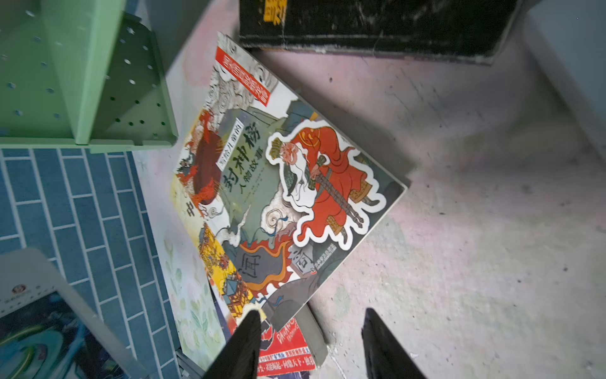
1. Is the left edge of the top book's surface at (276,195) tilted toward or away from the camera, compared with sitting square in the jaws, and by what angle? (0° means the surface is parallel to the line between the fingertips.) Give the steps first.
Normal (right, down, forward): [-0.56, 0.04, -0.83]
Line between the fingertips: [1.00, 0.00, -0.01]
Result: away from the camera by 34 degrees
